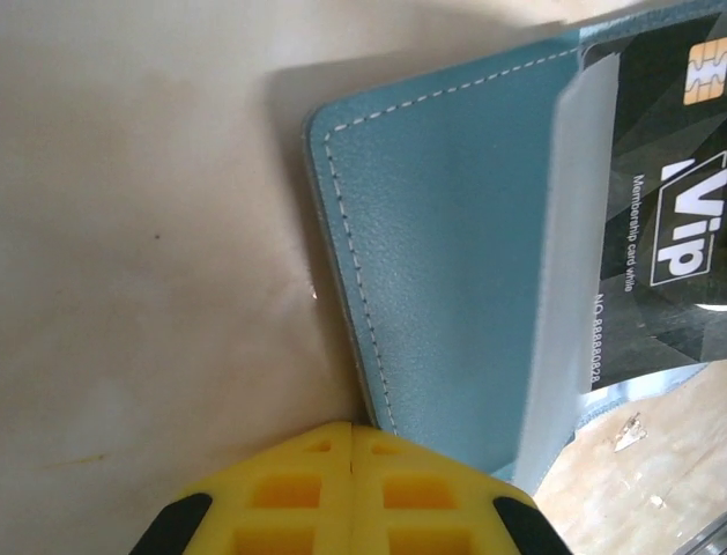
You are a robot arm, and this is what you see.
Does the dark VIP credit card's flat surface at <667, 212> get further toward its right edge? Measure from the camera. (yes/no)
yes

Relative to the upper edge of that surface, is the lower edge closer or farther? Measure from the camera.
farther

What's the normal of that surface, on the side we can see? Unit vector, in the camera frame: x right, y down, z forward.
x=0.20, y=0.41, z=-0.89

